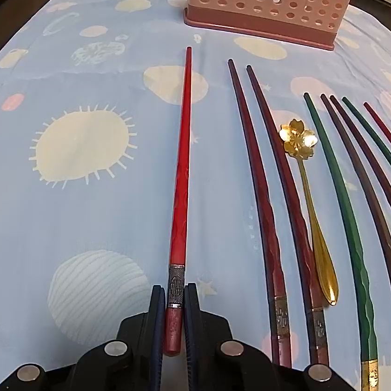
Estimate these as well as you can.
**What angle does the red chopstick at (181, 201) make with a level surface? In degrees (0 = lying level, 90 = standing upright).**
0°

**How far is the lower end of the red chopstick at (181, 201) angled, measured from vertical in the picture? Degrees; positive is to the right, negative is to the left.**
-3

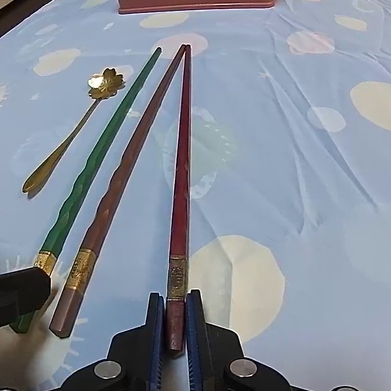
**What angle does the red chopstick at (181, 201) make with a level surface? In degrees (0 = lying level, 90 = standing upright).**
1°

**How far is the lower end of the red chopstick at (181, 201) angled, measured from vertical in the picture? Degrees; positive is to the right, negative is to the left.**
-3

